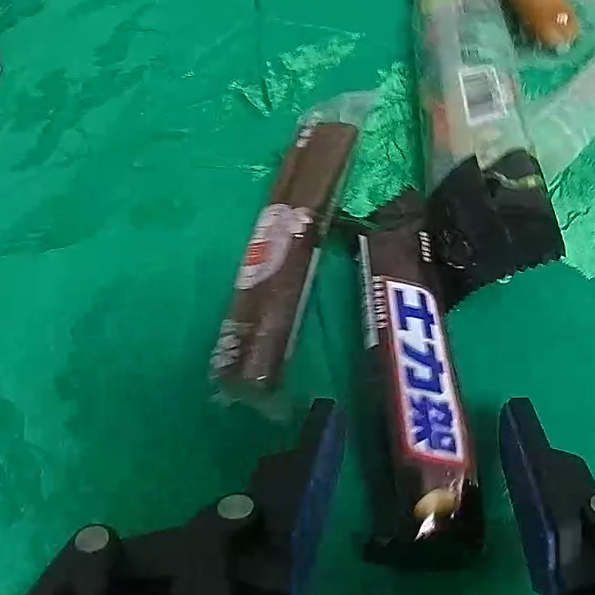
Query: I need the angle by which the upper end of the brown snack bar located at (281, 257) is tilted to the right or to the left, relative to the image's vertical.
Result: right by 18 deg
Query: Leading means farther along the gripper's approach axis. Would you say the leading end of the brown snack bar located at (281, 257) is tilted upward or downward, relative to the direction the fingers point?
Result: up
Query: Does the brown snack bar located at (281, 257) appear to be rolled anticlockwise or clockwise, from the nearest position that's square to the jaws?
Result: clockwise
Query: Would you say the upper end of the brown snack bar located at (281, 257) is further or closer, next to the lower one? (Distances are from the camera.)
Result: further
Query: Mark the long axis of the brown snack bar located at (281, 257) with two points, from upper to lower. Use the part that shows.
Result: (332, 117) and (238, 399)
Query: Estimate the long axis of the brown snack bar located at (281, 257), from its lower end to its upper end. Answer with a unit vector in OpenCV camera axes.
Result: [0.26, -0.89, 0.37]
